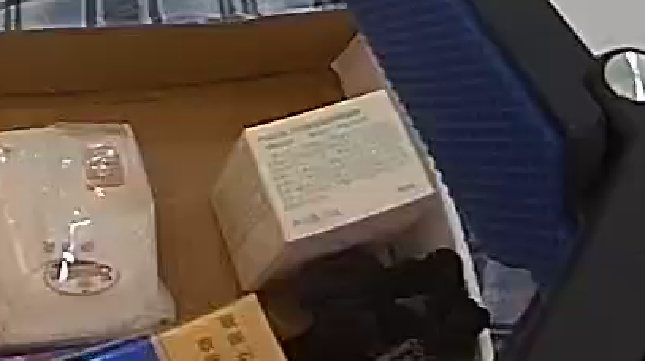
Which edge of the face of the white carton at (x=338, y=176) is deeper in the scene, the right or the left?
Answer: right
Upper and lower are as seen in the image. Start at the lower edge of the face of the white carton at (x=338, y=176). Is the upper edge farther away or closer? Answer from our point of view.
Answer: farther away
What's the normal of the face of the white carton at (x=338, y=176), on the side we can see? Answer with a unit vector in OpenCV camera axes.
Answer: [0.29, -0.39, -0.87]
